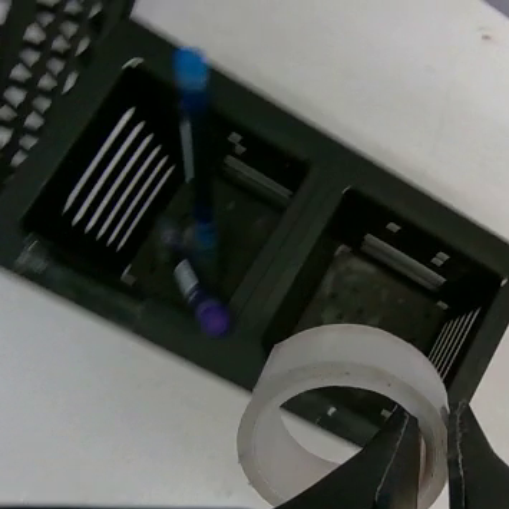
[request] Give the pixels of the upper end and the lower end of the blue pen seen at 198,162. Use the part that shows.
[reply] 187,47 and 207,266
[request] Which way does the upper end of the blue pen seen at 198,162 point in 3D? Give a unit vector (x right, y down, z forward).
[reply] x=0.03, y=-0.60, z=-0.80
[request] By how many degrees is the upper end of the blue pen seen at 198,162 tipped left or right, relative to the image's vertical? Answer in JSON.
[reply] {"direction": "left", "degrees": 5}
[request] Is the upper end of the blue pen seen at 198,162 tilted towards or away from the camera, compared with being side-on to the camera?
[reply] towards
